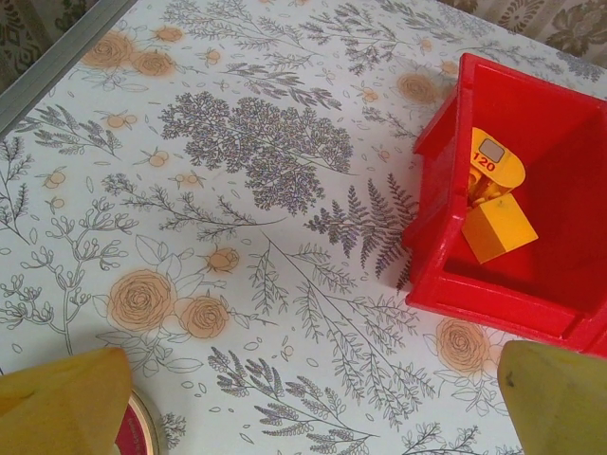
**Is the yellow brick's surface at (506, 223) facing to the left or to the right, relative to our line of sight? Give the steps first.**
Normal (right, down, forward): (0.15, -0.36, -0.92)
Result: right

